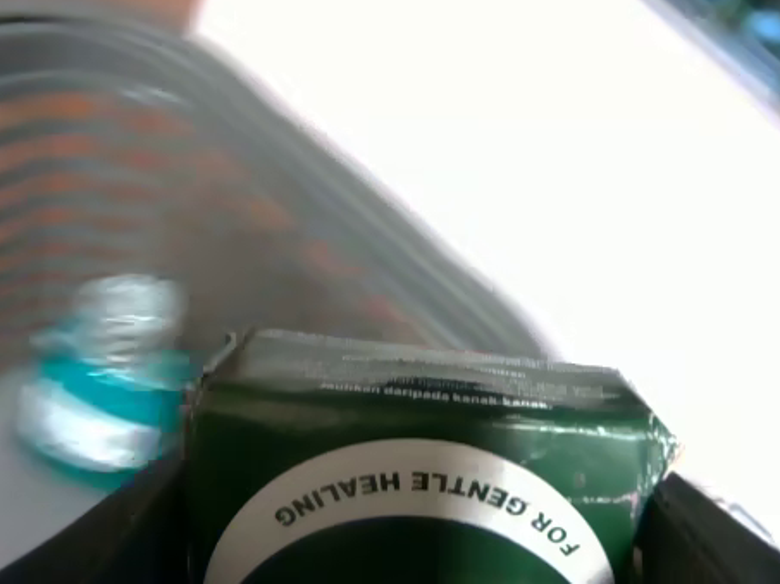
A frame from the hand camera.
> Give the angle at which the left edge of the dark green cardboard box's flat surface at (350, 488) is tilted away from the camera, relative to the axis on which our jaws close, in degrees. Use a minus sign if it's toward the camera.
1
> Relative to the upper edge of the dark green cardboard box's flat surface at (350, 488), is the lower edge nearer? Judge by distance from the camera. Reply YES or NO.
NO
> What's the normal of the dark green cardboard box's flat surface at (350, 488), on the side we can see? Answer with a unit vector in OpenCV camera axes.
(-0.06, 0.16, -0.98)
